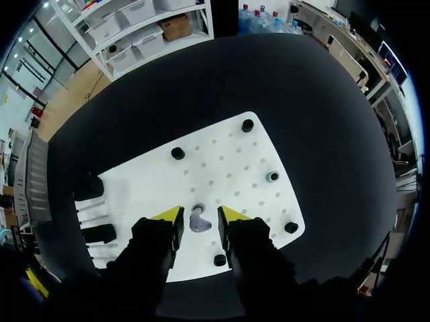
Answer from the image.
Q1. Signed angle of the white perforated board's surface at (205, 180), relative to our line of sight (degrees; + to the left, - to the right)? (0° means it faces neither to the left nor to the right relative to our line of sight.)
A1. 5

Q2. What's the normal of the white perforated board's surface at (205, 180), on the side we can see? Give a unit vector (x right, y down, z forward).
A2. (-0.03, -0.23, -0.97)

